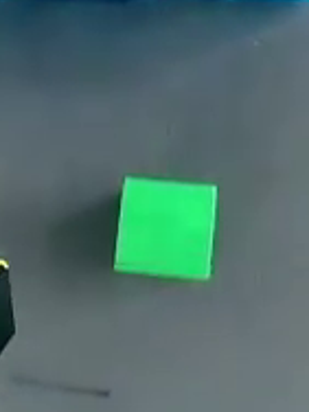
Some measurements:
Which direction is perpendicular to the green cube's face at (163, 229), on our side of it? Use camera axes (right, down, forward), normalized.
[-0.03, -0.08, -1.00]
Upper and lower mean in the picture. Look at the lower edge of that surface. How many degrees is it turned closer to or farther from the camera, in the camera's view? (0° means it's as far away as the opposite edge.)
2 deg closer
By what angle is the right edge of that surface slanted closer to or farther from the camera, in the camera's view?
1 deg closer
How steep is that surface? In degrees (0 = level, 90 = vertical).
3 deg
